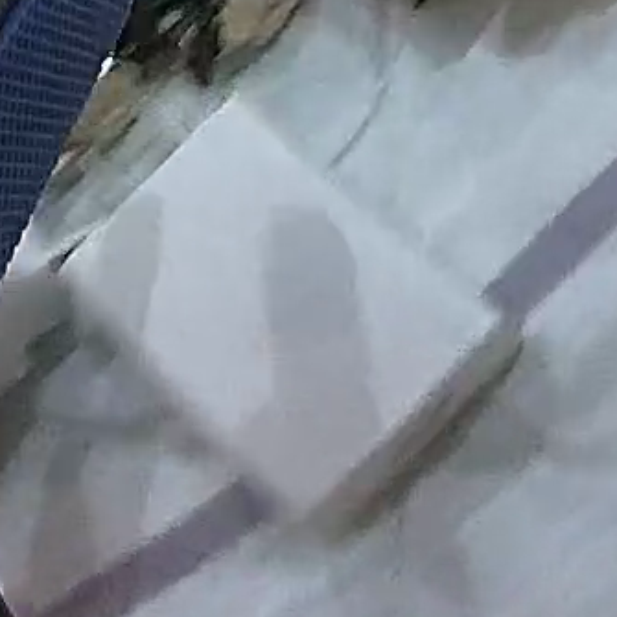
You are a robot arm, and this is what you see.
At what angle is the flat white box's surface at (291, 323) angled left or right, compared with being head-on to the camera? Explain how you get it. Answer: Normal (right, down, forward): [-0.29, -0.10, -0.95]
Result: Left by 18 degrees.
